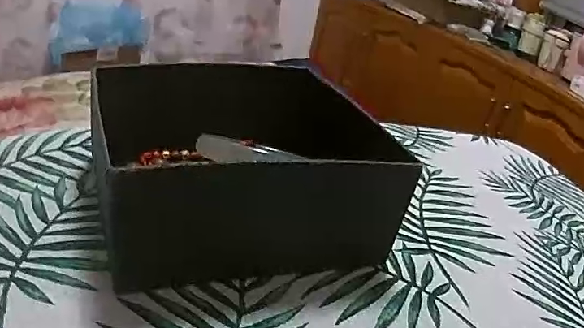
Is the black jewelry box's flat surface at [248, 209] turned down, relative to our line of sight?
yes
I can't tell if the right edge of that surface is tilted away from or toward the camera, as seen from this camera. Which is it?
away from the camera
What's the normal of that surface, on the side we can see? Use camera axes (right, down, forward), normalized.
[0.36, 0.50, -0.79]
